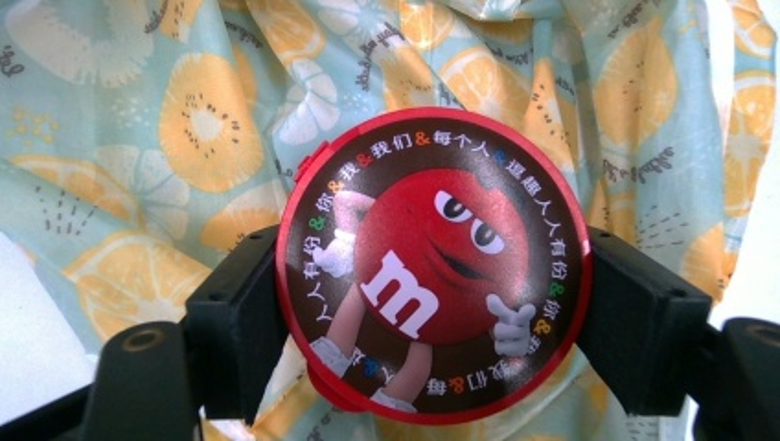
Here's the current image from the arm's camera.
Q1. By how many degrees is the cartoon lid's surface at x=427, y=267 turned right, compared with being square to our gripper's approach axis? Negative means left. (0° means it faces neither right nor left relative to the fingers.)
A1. 0

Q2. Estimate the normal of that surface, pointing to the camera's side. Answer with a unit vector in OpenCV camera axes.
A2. (0.02, 0.01, -1.00)

